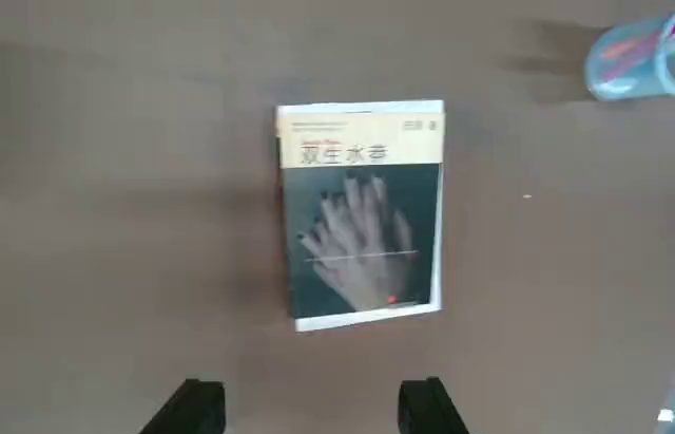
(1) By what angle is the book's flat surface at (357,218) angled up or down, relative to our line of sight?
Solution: 11° down
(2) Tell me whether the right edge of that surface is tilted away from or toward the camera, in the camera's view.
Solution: away
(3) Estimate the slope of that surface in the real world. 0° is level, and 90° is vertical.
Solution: 3°
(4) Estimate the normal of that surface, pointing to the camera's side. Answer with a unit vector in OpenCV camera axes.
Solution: [0.19, 0.19, -0.96]
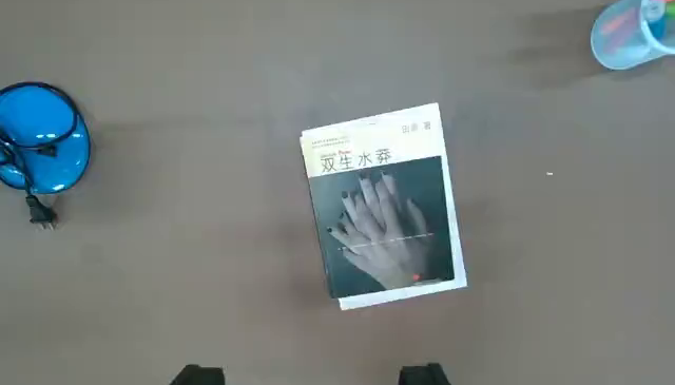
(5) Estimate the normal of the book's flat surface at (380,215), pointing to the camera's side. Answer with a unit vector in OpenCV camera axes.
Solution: [-0.04, 0.08, -1.00]
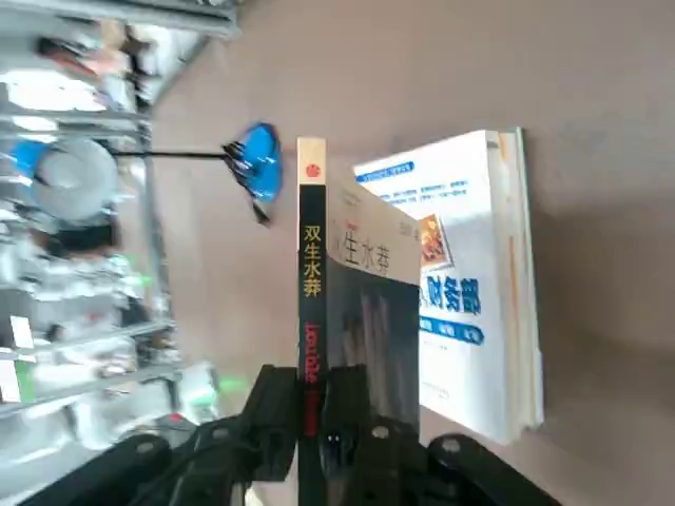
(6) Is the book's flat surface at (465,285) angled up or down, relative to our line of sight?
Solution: down
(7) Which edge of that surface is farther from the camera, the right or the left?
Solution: left
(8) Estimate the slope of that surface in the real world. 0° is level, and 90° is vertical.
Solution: 1°
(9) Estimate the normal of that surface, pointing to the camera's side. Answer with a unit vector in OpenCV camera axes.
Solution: [-0.85, 0.14, -0.51]
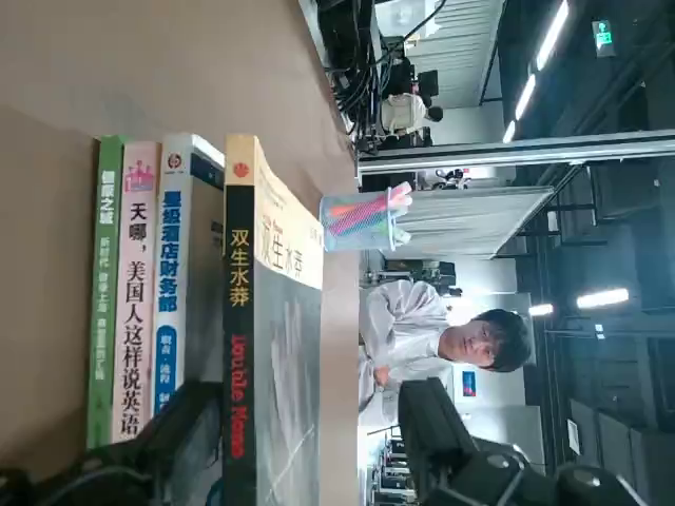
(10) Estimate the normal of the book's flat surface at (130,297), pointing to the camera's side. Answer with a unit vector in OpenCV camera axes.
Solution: [-0.18, -0.12, -0.98]
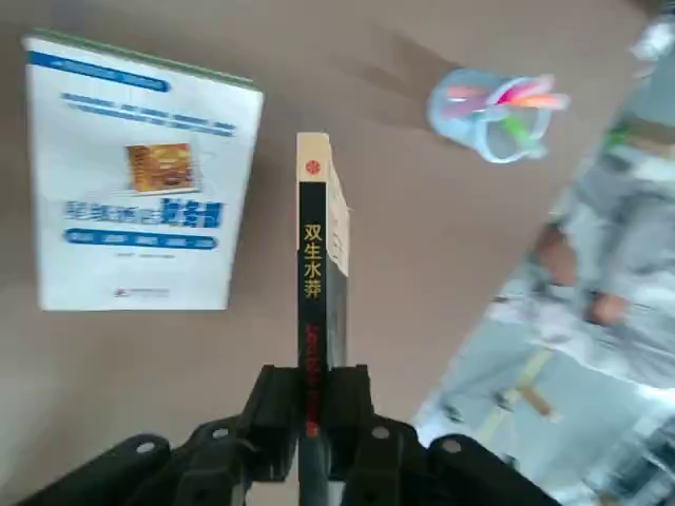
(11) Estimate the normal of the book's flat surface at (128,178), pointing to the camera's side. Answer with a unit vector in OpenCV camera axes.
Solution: [0.38, 0.51, -0.77]
